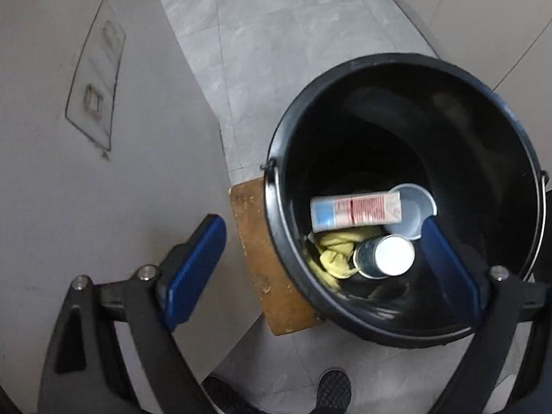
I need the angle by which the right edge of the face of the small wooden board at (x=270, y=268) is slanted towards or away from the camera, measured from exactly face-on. 5° towards
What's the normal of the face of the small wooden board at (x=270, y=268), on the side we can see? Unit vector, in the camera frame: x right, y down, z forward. x=-0.06, y=-0.18, z=-0.98
